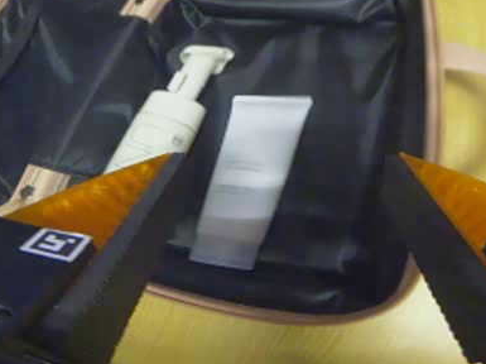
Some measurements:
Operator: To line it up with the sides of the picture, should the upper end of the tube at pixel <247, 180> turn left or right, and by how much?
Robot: Turn it left by 18 deg
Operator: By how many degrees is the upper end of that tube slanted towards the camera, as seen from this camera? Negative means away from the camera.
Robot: -11
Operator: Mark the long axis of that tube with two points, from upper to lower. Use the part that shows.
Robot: <276, 88> and <219, 269>
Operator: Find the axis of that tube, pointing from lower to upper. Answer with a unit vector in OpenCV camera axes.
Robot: (0.27, -0.95, 0.17)
